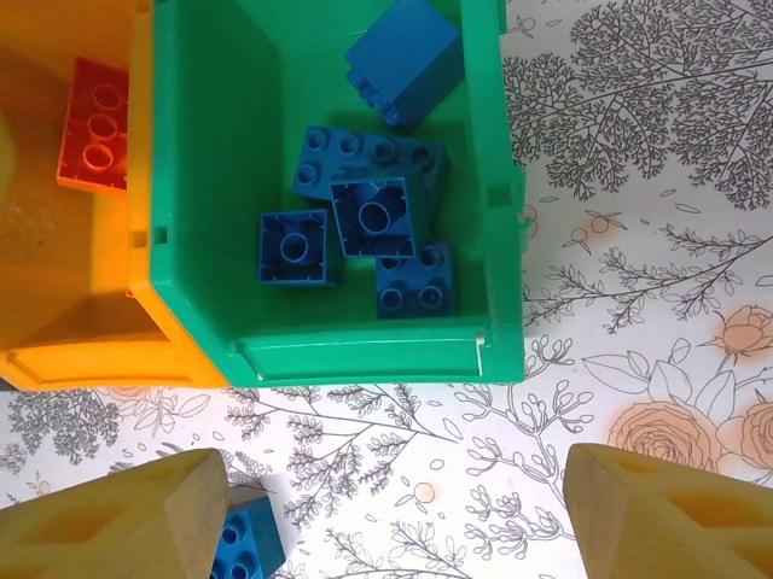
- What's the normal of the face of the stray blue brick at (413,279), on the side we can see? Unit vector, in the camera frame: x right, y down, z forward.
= (-0.28, -0.06, -0.96)
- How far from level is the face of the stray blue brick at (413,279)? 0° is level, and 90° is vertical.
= 1 deg
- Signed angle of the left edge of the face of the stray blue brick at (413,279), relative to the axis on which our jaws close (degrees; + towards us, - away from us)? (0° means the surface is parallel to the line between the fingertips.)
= -16
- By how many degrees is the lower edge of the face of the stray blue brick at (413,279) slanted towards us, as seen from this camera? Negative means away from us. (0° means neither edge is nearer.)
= 5
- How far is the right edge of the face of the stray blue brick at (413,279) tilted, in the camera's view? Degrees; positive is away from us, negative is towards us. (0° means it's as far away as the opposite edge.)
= -13
